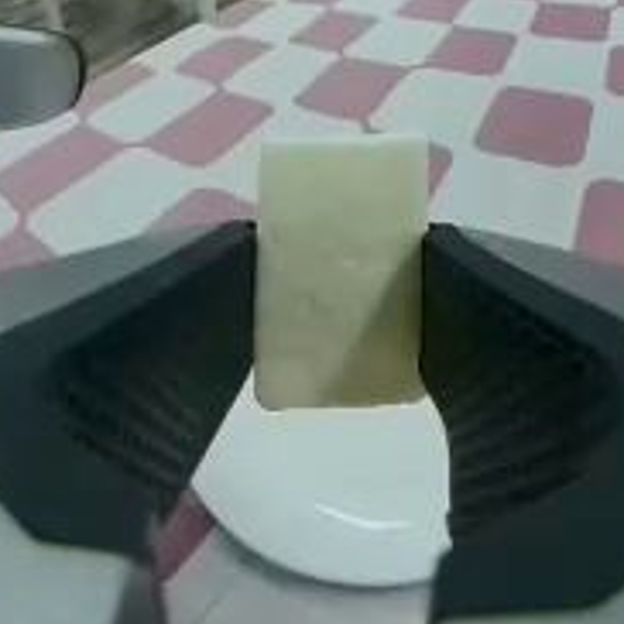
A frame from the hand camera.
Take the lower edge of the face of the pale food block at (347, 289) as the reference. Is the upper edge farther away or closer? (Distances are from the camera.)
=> Closer.
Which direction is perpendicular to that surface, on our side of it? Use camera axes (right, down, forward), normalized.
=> [-0.02, 0.34, -0.94]
